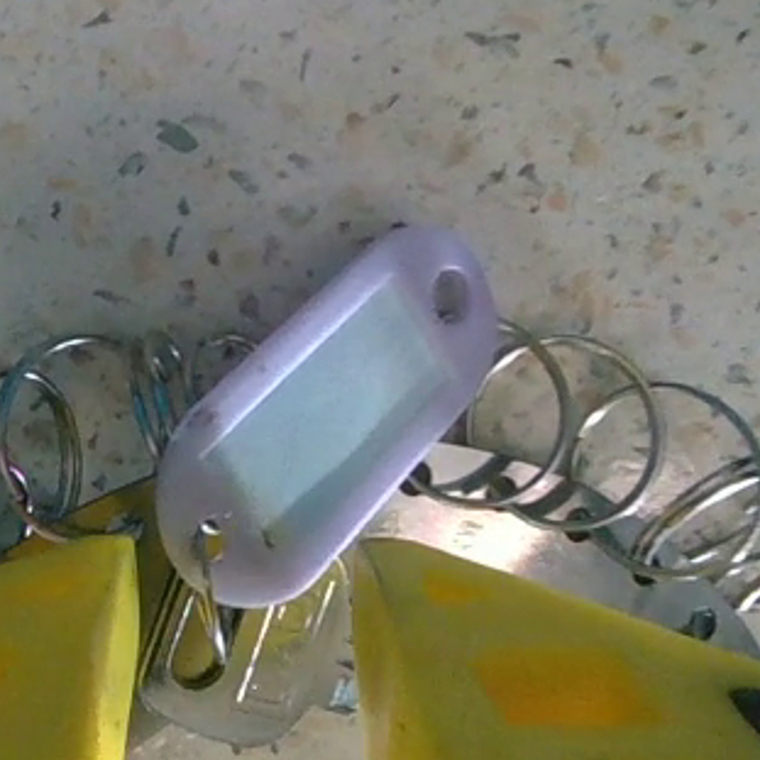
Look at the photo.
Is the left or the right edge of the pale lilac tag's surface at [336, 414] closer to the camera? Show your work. Normal (right, down, forward): x=0.65, y=0.04, z=-0.76
Result: The left edge
